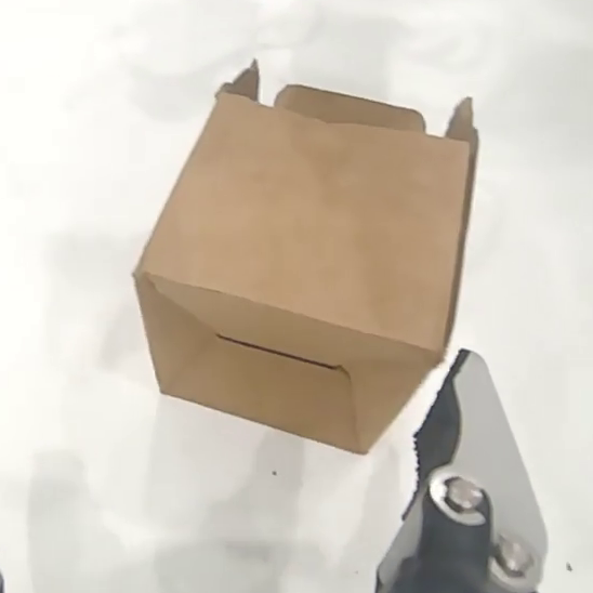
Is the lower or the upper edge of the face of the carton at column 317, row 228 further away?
upper

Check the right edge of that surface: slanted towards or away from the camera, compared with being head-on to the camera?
away

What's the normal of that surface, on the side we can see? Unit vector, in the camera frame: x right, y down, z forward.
x=0.13, y=-0.55, z=-0.82

